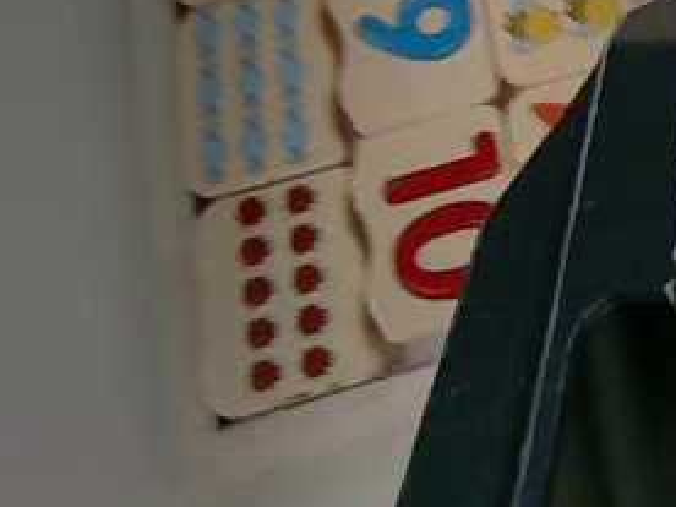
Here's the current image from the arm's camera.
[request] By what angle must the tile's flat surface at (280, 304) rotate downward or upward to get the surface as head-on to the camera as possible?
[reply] 0°.
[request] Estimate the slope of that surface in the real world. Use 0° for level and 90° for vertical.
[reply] 3°.
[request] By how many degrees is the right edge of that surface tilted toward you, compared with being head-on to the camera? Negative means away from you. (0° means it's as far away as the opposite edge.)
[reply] 26
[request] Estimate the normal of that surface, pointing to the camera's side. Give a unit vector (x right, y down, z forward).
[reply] [-0.40, -0.04, -0.92]
